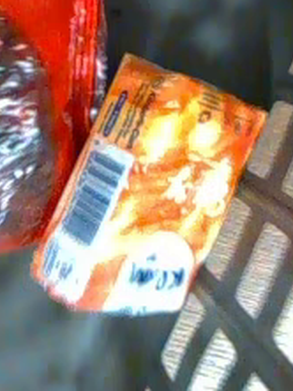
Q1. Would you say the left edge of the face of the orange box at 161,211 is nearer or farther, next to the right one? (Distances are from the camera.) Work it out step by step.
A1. Normal (right, down, forward): [0.55, 0.49, -0.68]
Result: nearer

